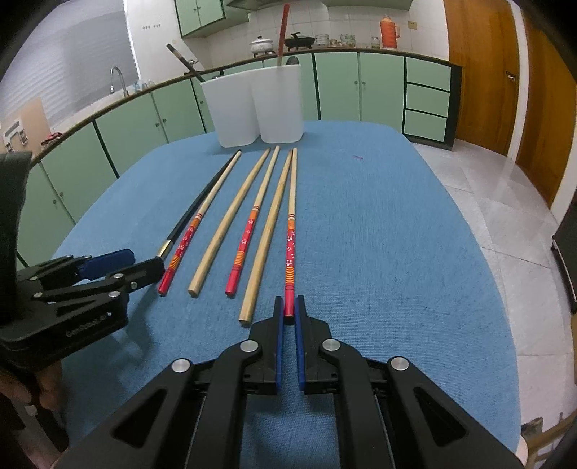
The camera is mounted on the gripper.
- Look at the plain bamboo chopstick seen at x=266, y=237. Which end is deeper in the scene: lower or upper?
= upper
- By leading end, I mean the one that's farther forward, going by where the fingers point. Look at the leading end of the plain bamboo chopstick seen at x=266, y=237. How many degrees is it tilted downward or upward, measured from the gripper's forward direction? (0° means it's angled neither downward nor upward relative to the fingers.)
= up by 32°
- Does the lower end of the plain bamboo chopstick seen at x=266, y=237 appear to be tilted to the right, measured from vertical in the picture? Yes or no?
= no
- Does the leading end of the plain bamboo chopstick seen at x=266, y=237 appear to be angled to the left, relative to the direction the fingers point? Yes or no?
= no
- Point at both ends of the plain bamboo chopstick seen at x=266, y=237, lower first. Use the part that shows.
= x=243, y=324 and x=291, y=150
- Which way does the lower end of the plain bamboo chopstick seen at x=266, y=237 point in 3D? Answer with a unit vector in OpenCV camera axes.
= (-0.12, 0.69, -0.72)
